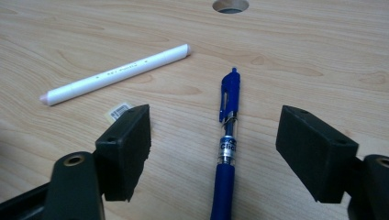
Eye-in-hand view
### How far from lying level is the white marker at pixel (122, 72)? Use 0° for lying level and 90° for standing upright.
0 deg.

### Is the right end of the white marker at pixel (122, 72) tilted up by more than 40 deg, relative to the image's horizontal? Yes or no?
No.

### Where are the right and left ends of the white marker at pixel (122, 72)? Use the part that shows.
(190, 48) and (41, 102)

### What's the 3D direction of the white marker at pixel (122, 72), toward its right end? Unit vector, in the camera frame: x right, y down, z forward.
x=0.90, y=-0.39, z=0.20

